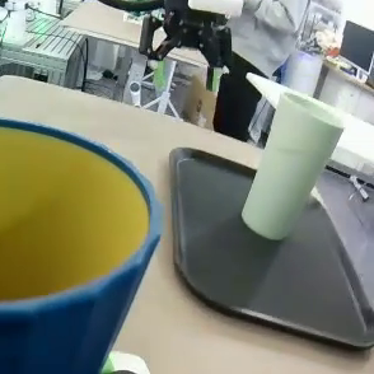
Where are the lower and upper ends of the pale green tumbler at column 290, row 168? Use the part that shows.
column 258, row 234 and column 317, row 100
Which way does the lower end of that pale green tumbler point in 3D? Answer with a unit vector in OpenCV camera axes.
[-0.32, 0.82, 0.48]
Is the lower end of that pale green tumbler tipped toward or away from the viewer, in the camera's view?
Away
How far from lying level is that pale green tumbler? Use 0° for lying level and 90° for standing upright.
86 deg
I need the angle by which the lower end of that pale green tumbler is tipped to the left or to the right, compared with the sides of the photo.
24 deg left
